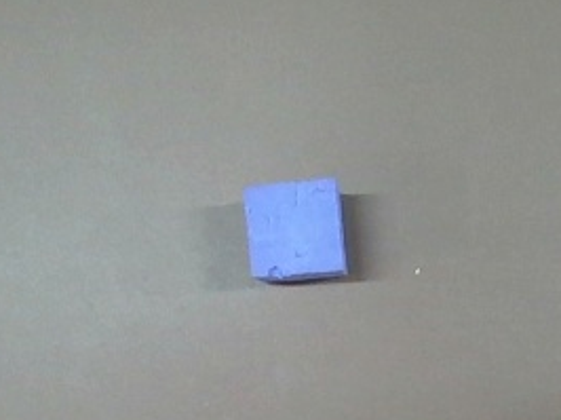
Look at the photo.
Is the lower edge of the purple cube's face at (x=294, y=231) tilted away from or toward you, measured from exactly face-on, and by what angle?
7 deg toward me
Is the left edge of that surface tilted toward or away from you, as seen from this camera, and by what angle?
3 deg away from me
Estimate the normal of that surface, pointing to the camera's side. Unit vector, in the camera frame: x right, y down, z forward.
(-0.07, -0.15, -0.99)
